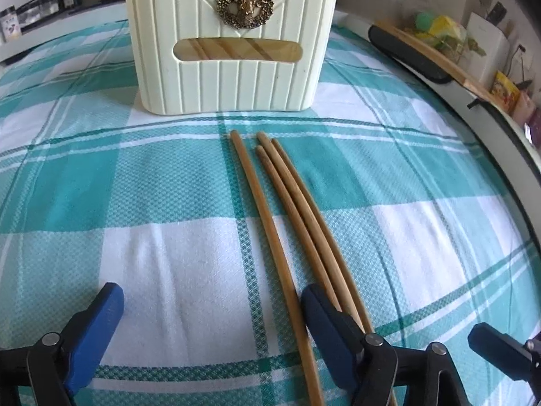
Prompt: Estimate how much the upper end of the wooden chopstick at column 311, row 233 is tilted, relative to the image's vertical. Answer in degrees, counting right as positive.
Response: -27

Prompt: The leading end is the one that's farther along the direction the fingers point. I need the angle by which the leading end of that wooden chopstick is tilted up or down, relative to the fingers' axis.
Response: up by 40 deg

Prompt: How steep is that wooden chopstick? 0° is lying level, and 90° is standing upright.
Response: 2 deg

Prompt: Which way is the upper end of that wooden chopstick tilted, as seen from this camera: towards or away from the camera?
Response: away

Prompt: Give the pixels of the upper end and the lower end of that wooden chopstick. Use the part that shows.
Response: column 255, row 134 and column 356, row 335

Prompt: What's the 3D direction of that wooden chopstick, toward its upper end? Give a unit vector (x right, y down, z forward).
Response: x=-0.37, y=-0.76, z=0.53

